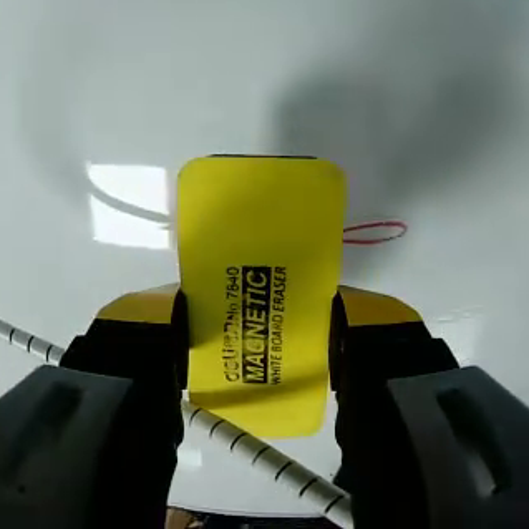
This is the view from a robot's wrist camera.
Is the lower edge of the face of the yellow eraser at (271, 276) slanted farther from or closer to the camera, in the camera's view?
Farther from the camera
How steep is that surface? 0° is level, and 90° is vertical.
14 deg
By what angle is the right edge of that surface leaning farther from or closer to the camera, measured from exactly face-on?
Farther from the camera by 4 deg
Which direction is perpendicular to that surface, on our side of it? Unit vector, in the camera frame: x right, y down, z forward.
(0.06, 0.26, -0.96)
